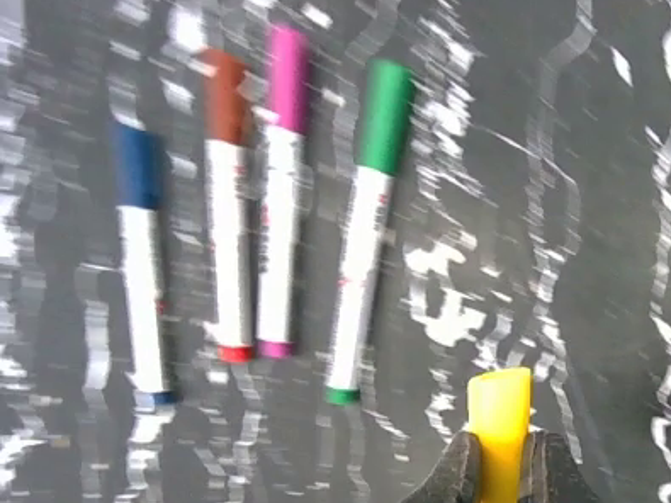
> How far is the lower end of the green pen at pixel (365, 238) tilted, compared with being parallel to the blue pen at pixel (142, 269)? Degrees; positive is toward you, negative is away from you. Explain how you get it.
Ends: lower (337, 404); upper (395, 63)
Axis, upper to lower (right, down, forward): [-0.18, 0.98, 0.07]
Other ends: lower (152, 405); upper (132, 124)
Other axis, upper to lower: [0.02, 1.00, -0.09]
Result: -9
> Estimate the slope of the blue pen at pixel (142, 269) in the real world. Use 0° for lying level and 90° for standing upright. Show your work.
Ends: upper (132, 124); lower (152, 405)
Axis, lower to upper (right, down, forward): [-0.02, -1.00, 0.09]
Up: [-0.66, -0.06, -0.75]
Result: 0°
